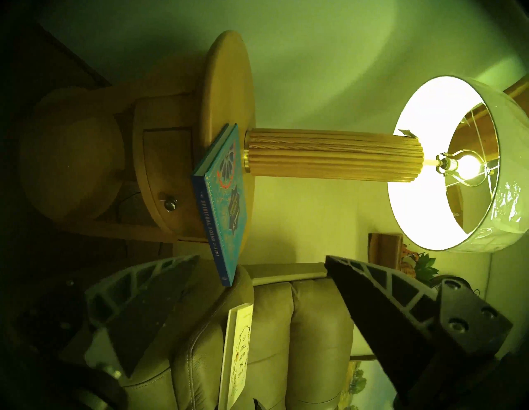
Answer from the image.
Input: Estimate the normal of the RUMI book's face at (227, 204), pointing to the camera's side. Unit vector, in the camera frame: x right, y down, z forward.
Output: [1.00, 0.04, -0.08]
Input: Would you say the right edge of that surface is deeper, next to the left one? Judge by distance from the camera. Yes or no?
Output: yes
